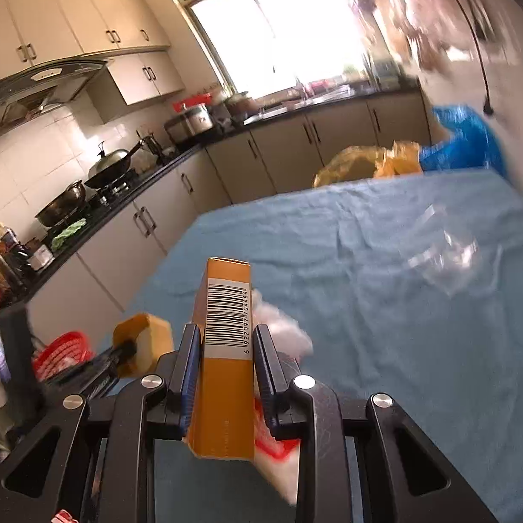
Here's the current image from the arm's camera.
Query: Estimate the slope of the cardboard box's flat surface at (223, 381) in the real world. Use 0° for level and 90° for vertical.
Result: 38 degrees
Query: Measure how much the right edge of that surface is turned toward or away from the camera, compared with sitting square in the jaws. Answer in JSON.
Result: {"direction": "away", "degrees": 7}
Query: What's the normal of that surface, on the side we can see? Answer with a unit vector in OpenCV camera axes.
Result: x=0.25, y=-0.54, z=-0.80
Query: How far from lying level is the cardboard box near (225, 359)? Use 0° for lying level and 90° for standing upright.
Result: 18 degrees
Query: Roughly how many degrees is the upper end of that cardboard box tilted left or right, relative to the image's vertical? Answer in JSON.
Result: {"direction": "right", "degrees": 3}
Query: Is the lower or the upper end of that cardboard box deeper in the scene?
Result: upper
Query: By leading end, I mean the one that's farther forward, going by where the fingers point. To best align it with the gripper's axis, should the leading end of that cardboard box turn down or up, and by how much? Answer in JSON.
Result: {"turn": "down", "degrees": 41}
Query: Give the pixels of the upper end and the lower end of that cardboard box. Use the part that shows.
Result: (231, 259) and (219, 458)
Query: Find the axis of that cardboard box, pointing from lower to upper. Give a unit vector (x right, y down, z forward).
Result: x=-0.03, y=-0.82, z=0.57
